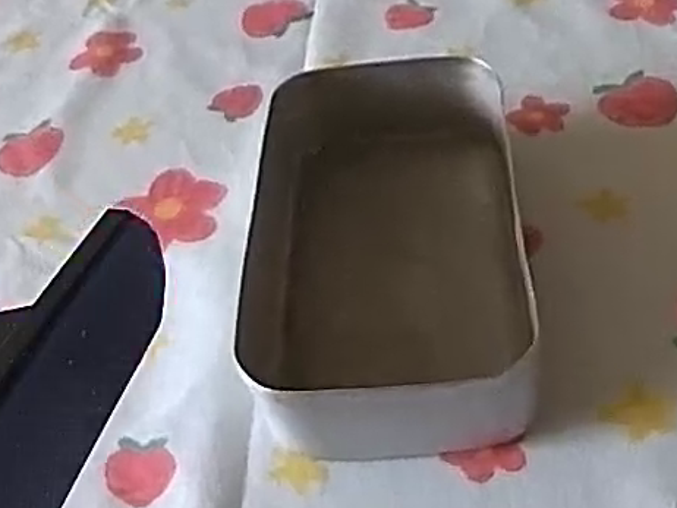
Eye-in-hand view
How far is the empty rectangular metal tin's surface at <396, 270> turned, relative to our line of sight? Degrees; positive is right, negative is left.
-10
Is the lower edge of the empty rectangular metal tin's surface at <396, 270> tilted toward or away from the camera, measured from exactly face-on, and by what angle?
40° toward
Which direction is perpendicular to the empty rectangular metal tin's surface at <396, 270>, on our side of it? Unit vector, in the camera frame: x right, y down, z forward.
(-0.17, -0.65, -0.74)
